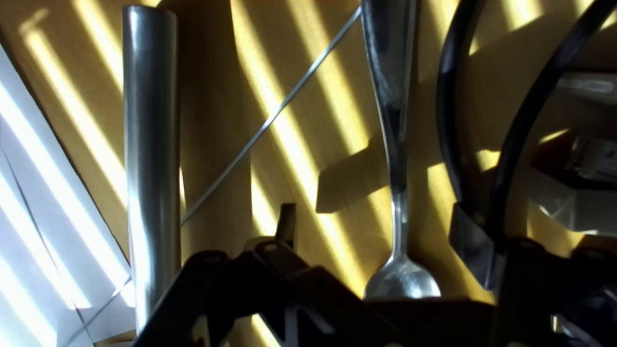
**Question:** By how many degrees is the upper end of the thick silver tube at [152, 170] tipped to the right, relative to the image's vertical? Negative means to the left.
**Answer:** -1

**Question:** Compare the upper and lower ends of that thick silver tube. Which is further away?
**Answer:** lower

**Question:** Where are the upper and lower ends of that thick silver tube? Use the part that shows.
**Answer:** [149, 7] and [155, 329]

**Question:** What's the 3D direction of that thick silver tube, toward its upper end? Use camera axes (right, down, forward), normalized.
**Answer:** [0.05, -0.99, -0.14]

